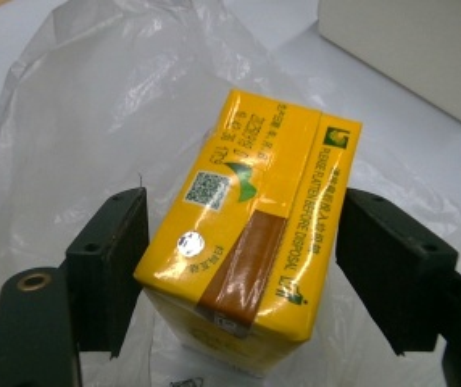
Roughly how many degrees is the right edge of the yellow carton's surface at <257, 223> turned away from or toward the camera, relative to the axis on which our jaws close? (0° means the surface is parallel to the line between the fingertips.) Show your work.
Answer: Normal (right, down, forward): (0.02, -0.49, -0.87)
Line between the fingertips: (1.00, 0.00, 0.06)
Result: 2° toward.
